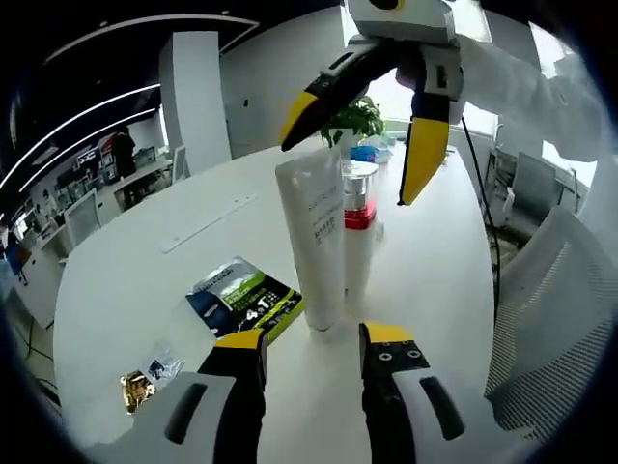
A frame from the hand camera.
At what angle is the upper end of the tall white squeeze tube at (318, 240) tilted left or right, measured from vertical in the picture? left by 6°
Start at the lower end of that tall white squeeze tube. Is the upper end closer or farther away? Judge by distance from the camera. closer
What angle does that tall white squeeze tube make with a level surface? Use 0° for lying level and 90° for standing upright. 88°
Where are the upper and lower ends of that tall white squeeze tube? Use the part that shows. (308, 150) and (327, 331)
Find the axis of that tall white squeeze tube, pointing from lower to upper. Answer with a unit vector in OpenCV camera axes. x=-0.11, y=-0.85, z=-0.52
